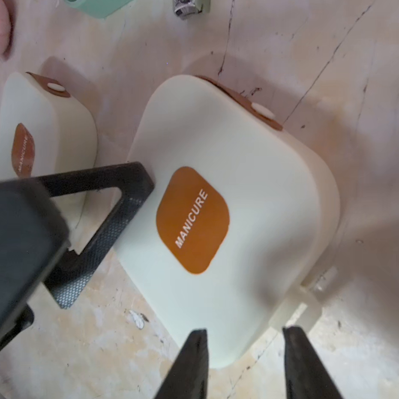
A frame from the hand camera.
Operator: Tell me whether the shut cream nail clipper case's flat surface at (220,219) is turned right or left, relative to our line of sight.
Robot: left
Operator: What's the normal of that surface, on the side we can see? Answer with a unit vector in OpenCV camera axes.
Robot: x=-0.64, y=0.05, z=-0.76
